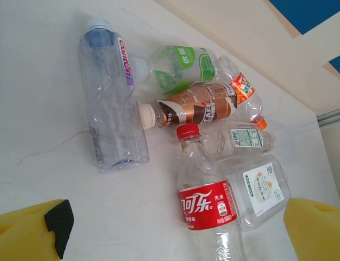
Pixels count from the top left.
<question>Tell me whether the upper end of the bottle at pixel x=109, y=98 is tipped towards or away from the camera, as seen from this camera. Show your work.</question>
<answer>Ends: upper x=97, y=18; lower x=121, y=169
Axis, lower to upper (right, down, forward): x=-0.20, y=-0.96, z=0.19
Result: away</answer>
